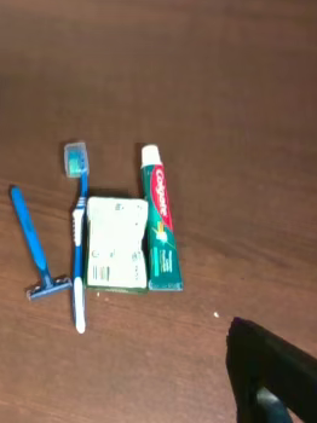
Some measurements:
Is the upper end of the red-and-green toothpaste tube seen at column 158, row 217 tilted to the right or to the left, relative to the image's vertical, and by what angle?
to the left by 6 degrees

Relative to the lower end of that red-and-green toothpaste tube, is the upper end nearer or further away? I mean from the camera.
further away

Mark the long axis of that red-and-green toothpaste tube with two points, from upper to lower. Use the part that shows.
column 150, row 145 and column 166, row 291

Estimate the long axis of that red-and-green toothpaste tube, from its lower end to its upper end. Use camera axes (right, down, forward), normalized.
[-0.10, -0.96, 0.25]

